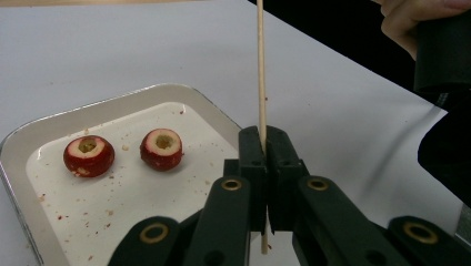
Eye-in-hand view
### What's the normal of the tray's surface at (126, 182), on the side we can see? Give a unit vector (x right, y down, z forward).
[0.22, -0.70, -0.68]

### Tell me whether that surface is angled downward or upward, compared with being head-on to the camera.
up

